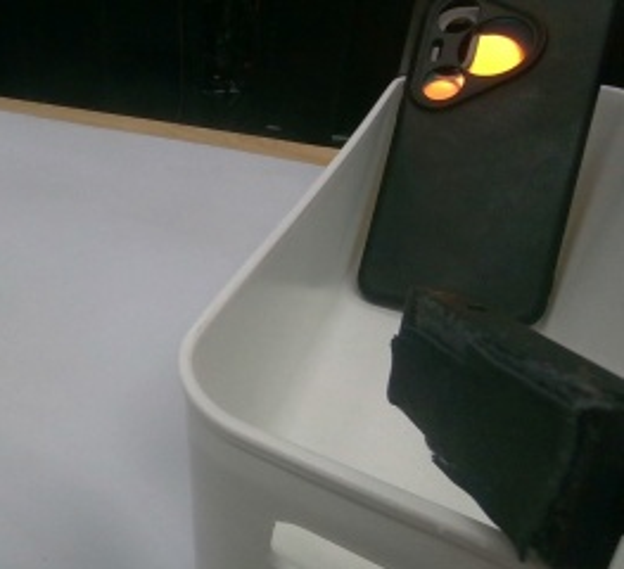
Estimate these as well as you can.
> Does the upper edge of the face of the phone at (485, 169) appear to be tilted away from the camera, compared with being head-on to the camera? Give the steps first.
Normal (right, down, forward): (-0.14, -0.13, -0.98)
Result: Yes
